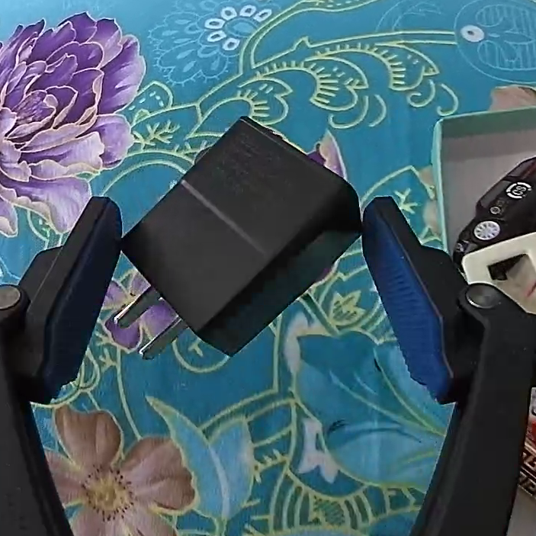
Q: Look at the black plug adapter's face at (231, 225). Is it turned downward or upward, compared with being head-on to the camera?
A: Up
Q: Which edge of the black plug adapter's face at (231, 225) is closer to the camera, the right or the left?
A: Right
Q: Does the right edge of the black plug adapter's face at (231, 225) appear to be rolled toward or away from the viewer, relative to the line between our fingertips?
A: Toward
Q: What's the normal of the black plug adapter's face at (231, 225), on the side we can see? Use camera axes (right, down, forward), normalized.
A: (-0.26, -0.28, -0.93)
